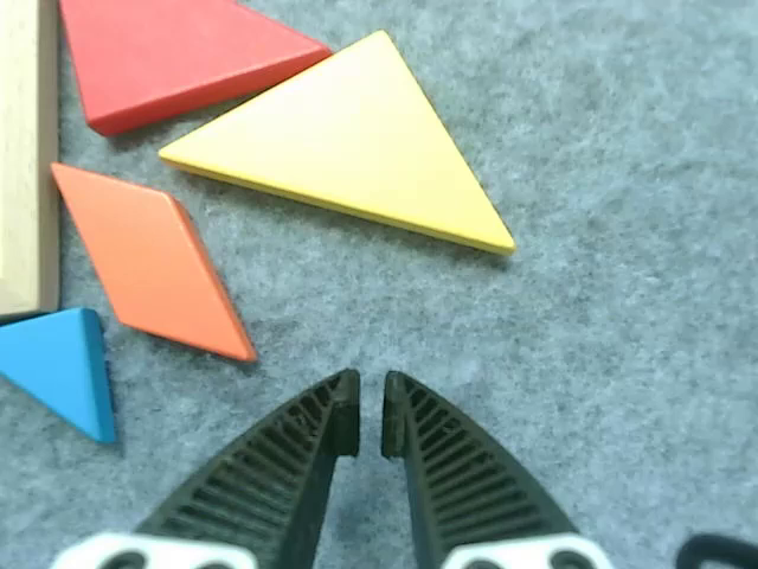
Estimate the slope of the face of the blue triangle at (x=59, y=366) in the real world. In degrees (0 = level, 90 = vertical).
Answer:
1°
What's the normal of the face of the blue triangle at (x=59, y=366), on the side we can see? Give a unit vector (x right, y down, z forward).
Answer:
x=-0.04, y=-0.15, z=-0.99
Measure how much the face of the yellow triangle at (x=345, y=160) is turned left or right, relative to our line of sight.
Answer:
7° left
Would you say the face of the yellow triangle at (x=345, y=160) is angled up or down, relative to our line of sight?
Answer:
up
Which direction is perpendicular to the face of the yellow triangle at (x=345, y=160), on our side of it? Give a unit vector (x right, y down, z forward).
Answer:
x=-0.05, y=-0.17, z=-0.98
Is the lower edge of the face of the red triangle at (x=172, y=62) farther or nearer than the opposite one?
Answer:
nearer
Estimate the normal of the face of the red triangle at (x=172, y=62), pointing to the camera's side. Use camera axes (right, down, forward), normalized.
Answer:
x=-0.07, y=-0.15, z=-0.99
